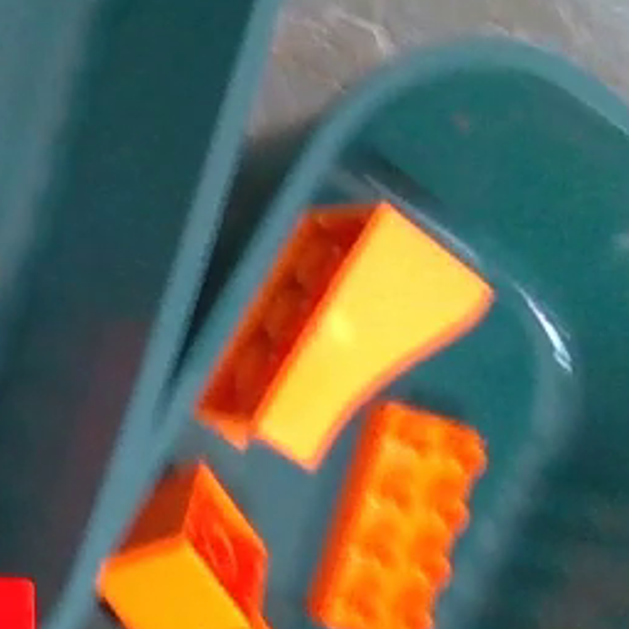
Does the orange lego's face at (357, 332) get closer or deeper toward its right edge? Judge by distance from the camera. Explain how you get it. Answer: Normal (right, down, forward): (0.59, 0.04, -0.80)
Result: deeper
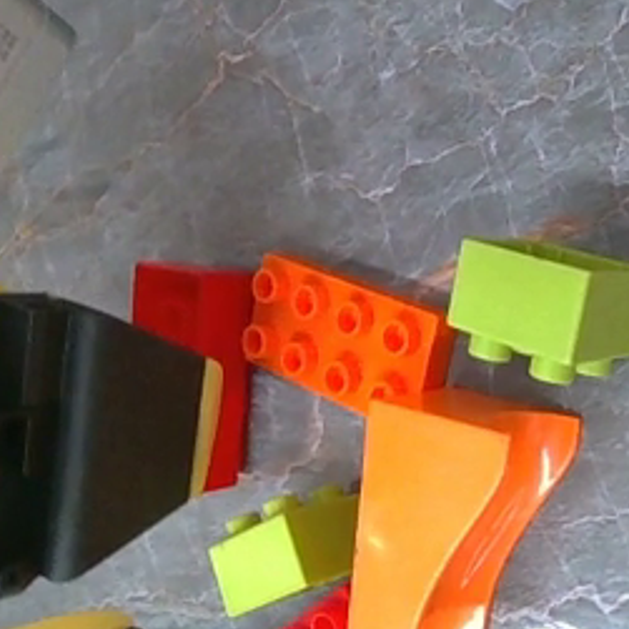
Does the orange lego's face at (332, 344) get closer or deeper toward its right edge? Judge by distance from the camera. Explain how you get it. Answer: Normal (right, down, forward): (-0.70, 0.01, -0.72)
Result: closer
